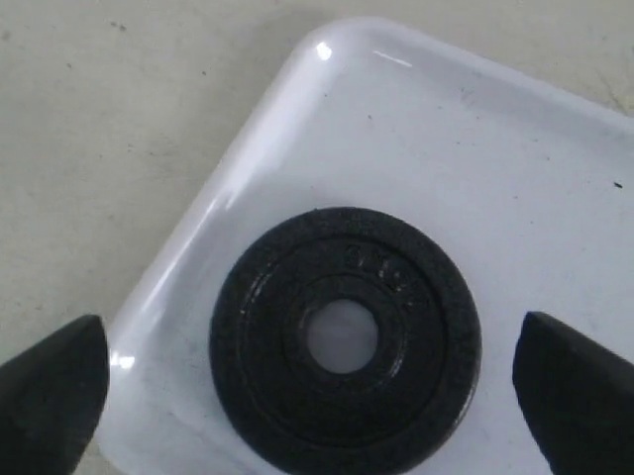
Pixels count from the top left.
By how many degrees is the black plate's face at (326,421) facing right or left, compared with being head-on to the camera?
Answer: left by 4 deg
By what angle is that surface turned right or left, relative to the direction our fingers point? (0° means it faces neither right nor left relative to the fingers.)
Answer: left by 8 deg
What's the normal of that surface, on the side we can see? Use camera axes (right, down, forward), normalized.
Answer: [-0.08, -0.19, -0.98]
